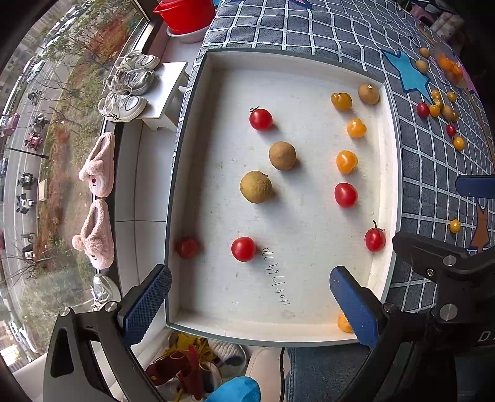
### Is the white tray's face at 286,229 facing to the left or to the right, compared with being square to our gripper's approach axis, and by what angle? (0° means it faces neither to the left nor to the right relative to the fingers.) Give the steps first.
Normal (right, down, forward): [-0.05, -0.07, -1.00]
Fingers: [0.00, -0.21, 0.98]
Result: left by 3°

